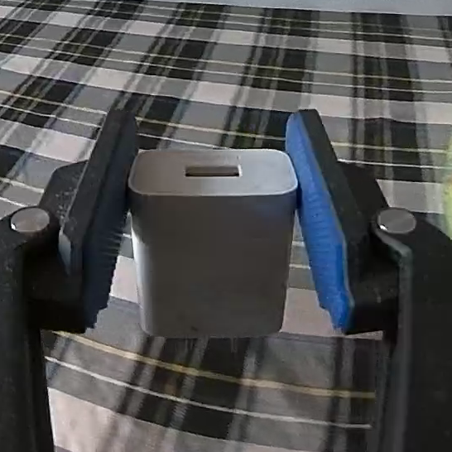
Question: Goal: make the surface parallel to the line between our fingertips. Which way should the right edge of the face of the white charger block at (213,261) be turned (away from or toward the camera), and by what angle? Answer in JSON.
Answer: {"turn": "toward", "degrees": 2}

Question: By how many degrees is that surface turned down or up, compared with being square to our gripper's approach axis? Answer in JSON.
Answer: {"direction": "up", "degrees": 7}

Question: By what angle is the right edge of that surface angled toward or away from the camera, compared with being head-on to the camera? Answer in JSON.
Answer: {"direction": "away", "degrees": 3}

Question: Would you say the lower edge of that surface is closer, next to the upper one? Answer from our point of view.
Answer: no

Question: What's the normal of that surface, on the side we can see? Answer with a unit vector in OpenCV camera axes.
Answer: x=0.06, y=0.55, z=-0.83

